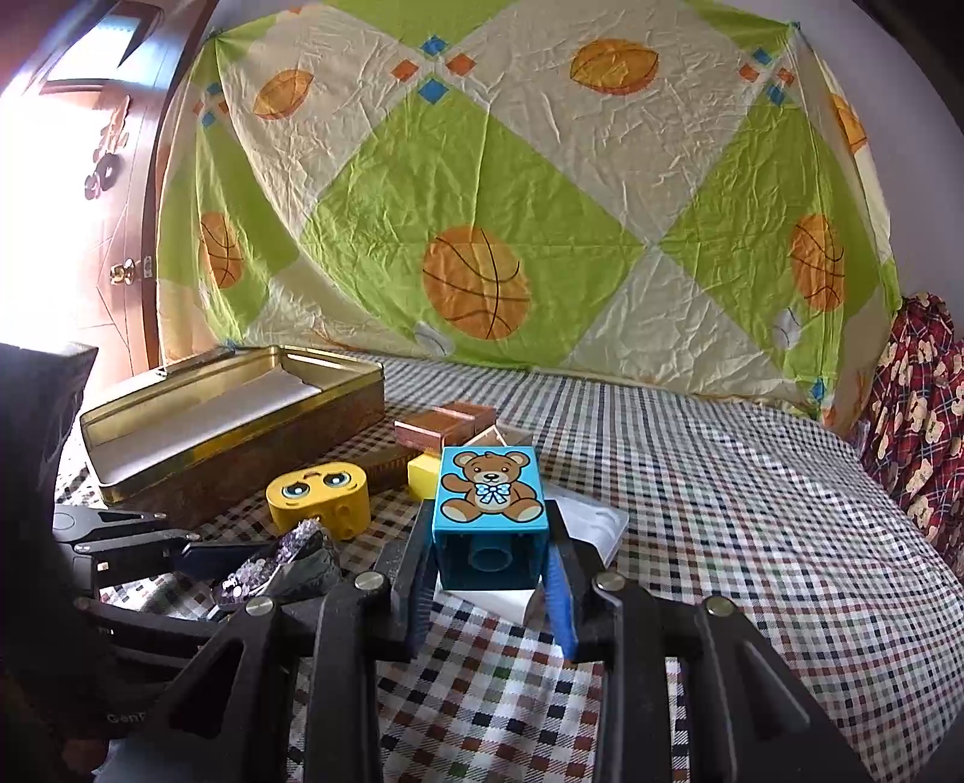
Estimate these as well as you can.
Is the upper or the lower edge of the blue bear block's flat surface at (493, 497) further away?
upper
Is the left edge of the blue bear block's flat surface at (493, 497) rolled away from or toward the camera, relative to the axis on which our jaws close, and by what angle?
0°
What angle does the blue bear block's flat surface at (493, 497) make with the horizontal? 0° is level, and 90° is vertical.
10°
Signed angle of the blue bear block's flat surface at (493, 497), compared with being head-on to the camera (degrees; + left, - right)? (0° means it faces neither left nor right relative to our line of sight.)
-1
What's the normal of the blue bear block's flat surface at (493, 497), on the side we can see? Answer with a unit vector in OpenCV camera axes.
(-0.01, -0.88, -0.47)
